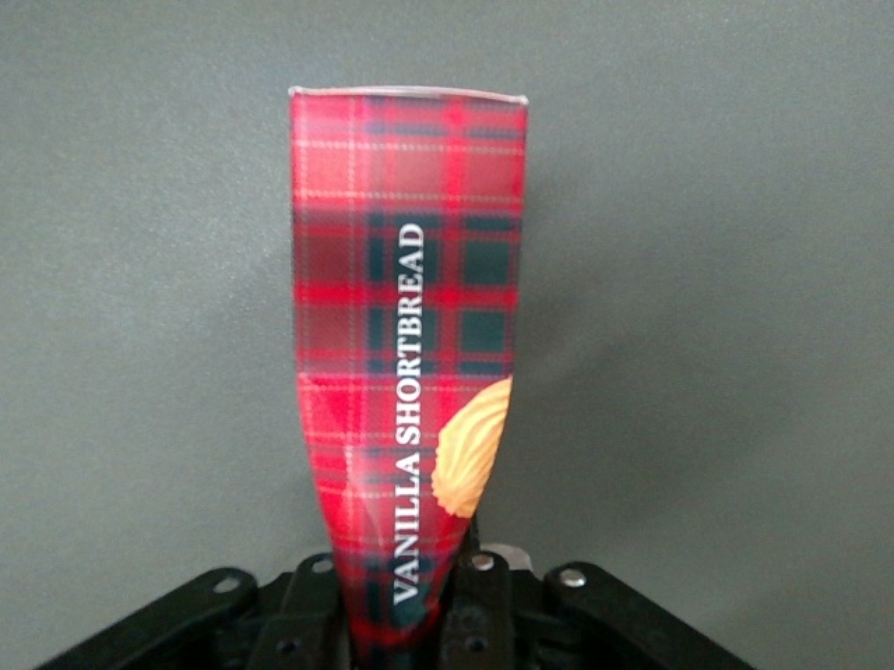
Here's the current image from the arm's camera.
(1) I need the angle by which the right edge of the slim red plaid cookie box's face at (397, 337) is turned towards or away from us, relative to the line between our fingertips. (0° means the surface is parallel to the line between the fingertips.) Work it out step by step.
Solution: Normal (right, down, forward): (0.05, 0.17, -0.98)
Line between the fingertips: (1.00, -0.01, 0.00)
Result: 3° away
